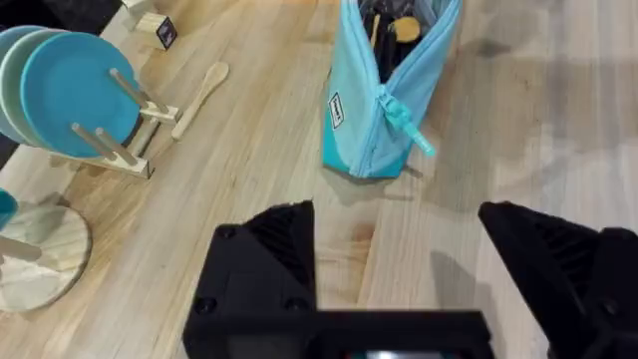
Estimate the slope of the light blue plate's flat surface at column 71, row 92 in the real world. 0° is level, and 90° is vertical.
82 degrees
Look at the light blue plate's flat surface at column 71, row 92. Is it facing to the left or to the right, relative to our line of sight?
to the right
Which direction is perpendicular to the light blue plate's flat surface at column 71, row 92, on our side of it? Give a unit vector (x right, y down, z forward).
(0.92, 0.19, -0.34)
